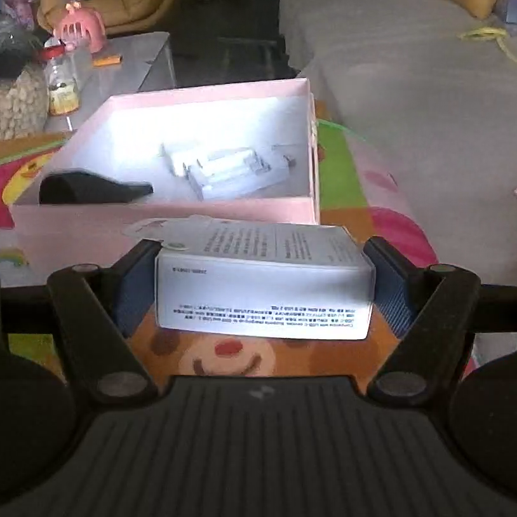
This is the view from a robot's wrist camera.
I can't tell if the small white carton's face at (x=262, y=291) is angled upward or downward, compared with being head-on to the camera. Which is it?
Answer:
down
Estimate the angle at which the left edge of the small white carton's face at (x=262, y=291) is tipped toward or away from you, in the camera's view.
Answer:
away by 2°
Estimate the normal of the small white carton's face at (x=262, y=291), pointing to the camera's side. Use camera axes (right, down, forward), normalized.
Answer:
x=-0.04, y=0.32, z=-0.95
